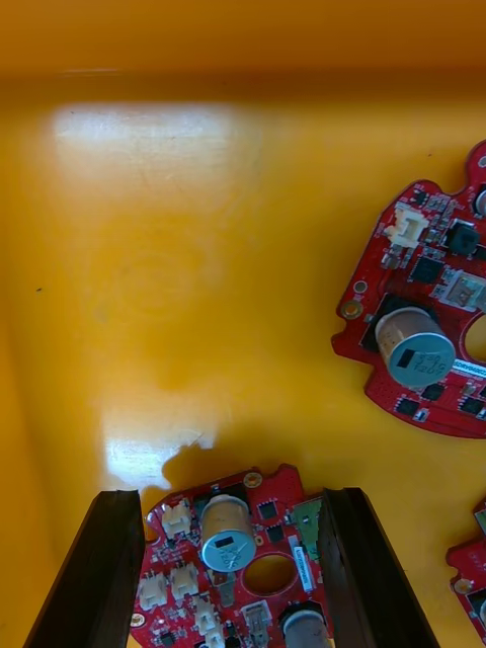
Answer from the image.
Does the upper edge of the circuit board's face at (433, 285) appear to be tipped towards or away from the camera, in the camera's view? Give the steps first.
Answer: Normal (right, down, forward): x=-0.06, y=0.49, z=-0.87
Result: Towards.
